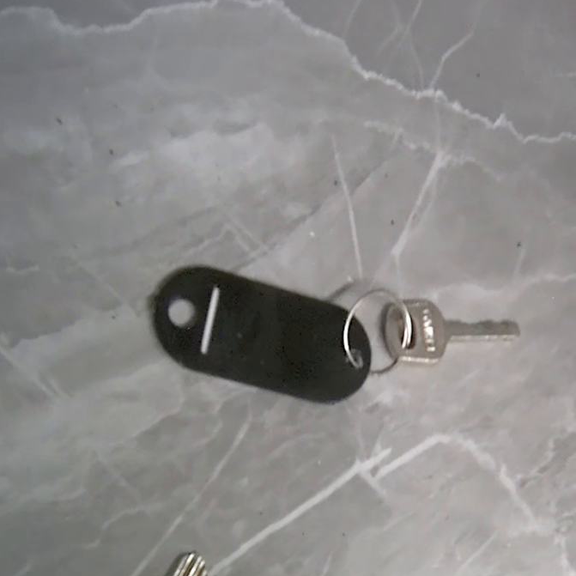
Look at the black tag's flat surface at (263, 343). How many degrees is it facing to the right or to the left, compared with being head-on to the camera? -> 3° to the right
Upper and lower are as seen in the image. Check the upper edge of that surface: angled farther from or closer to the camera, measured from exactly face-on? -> farther from the camera
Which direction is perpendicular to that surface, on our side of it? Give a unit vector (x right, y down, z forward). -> (0.10, -0.40, -0.91)
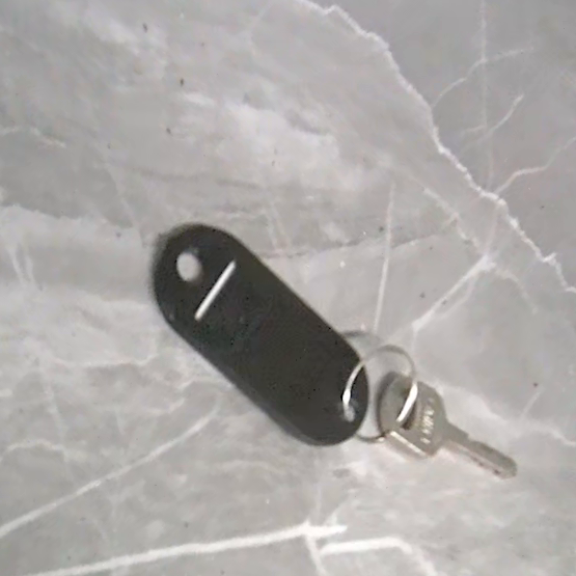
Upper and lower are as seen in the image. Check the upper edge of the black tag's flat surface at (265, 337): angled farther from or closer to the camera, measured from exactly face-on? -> farther from the camera
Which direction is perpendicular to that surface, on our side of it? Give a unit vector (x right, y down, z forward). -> (0.49, -0.40, -0.77)
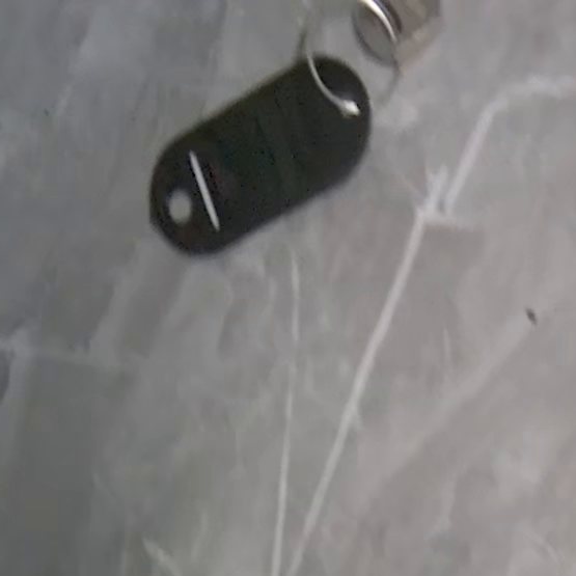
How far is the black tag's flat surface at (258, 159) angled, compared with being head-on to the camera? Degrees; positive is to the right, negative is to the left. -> -28
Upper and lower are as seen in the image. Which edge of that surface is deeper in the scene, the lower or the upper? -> the upper edge
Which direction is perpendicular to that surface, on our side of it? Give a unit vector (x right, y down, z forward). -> (-0.42, -0.26, -0.87)
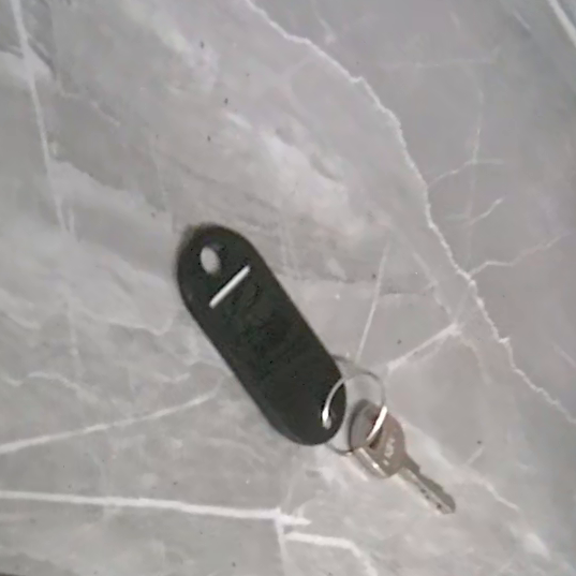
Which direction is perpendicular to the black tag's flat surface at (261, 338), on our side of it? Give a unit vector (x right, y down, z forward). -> (0.59, -0.39, -0.71)
